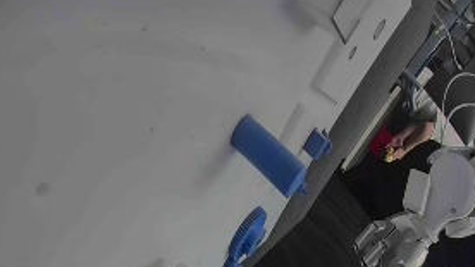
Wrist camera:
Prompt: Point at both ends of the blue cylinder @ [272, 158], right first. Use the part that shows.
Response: [305, 192] and [236, 127]

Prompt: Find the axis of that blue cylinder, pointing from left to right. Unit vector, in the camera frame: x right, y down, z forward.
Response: (0.73, 0.51, -0.45)

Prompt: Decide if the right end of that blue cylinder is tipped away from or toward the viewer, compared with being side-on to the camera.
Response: Toward the viewer.

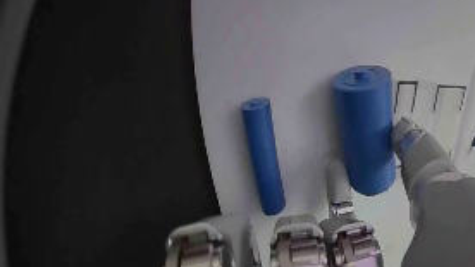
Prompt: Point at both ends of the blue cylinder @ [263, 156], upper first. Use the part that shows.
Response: [254, 98] and [276, 213]

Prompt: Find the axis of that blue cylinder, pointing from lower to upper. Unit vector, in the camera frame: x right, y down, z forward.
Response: (-0.25, -0.92, -0.31)

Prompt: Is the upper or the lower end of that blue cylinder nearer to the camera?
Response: The upper end.

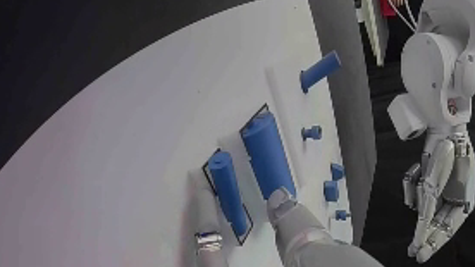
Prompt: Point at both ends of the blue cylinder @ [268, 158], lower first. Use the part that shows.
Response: [281, 201] and [254, 116]

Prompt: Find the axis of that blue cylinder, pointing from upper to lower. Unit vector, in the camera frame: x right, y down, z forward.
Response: (0.40, 0.89, 0.23)

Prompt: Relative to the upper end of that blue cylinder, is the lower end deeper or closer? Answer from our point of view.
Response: Deeper.

